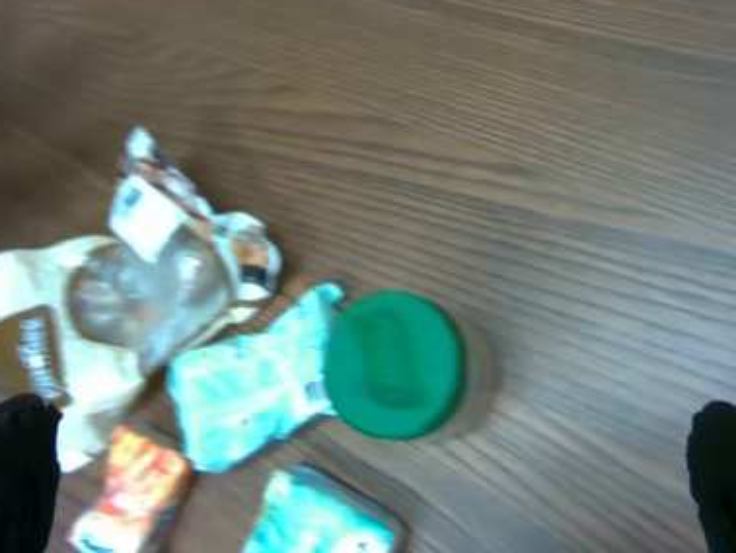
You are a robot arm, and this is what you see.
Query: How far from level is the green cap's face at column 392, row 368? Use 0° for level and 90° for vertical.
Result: 2°
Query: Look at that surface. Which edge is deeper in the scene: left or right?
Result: Left
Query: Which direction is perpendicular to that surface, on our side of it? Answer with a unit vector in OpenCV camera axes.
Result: (-0.40, -0.18, -0.90)
